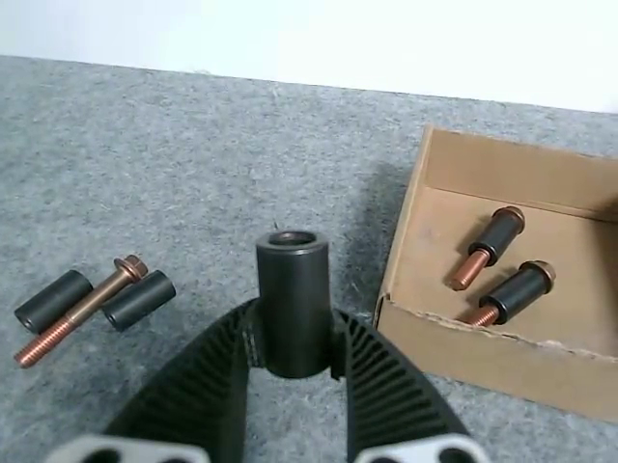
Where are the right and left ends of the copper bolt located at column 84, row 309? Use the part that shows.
column 141, row 260 and column 20, row 365

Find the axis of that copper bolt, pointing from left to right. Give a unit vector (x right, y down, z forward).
[0.57, -0.63, 0.53]

